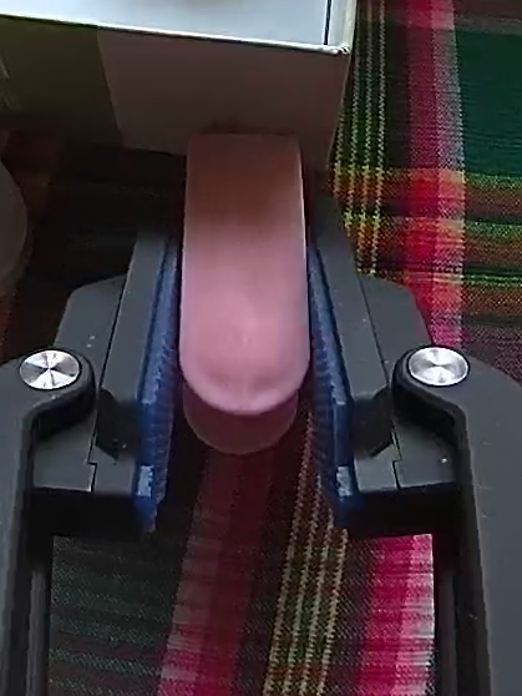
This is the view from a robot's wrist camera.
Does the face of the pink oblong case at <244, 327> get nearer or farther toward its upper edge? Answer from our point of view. farther
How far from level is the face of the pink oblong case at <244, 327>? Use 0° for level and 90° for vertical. 5 degrees
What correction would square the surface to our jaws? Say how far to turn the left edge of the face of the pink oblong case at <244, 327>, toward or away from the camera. turn it 4 degrees toward the camera
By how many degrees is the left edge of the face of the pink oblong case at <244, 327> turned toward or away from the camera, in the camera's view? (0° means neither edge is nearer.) 3 degrees away
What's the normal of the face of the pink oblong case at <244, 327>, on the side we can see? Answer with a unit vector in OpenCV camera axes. [-0.03, -0.22, -0.98]
